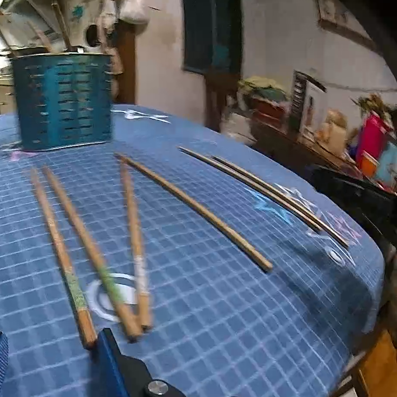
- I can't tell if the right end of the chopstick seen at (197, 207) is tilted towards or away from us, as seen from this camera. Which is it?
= Towards
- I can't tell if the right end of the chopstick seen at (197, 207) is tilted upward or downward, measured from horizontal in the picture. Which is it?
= Down
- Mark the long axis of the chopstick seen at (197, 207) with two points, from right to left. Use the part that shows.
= (270, 270) and (115, 153)
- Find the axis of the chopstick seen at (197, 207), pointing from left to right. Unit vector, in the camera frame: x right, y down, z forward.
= (0.69, 0.46, -0.57)
